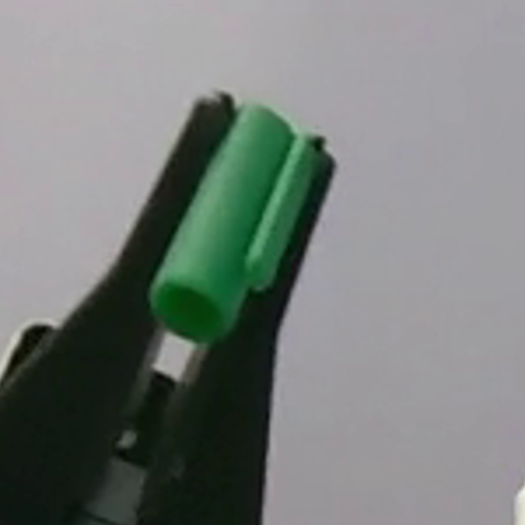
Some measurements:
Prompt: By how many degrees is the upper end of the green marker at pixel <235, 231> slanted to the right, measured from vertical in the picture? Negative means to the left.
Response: 29

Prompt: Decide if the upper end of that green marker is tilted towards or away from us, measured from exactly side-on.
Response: away from us

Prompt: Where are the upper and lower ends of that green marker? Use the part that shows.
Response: <294, 125> and <177, 336>

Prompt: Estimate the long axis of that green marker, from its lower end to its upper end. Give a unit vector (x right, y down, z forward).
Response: (0.35, -0.63, 0.70)

